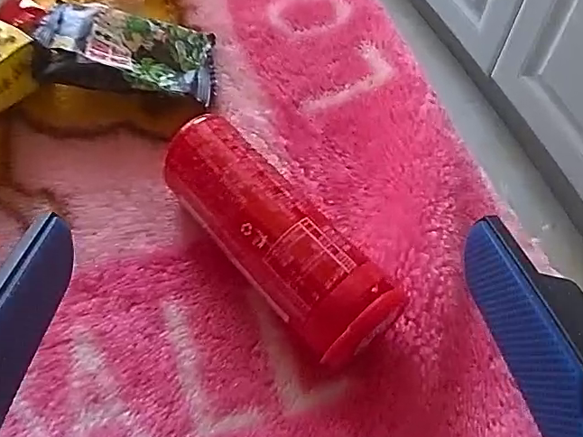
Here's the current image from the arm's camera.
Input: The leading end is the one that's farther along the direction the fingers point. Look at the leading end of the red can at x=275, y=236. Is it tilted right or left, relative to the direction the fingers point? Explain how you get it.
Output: Ends: upper x=180, y=129; lower x=372, y=340
Axis, lower to upper (right, down, forward): [-0.64, -0.68, 0.36]
Fingers: [-0.04, -0.49, 0.87]
Result: left
